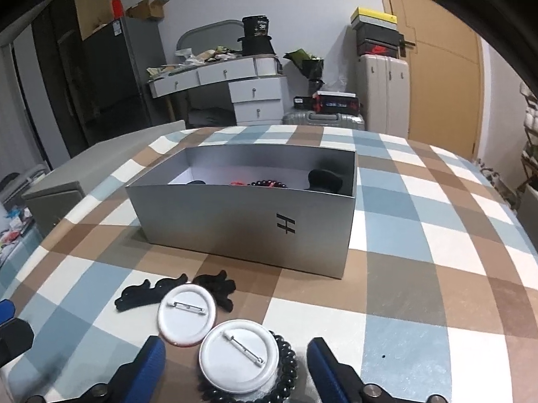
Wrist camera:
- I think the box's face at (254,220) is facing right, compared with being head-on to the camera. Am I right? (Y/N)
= N
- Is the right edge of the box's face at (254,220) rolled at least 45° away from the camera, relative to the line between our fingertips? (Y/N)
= N
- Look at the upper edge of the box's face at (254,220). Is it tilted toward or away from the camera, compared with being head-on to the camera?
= Toward.
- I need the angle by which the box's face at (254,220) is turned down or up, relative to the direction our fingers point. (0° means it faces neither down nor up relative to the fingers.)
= Down by 34°.
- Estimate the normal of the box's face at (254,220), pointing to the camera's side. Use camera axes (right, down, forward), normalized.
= x=-0.31, y=0.47, z=-0.82
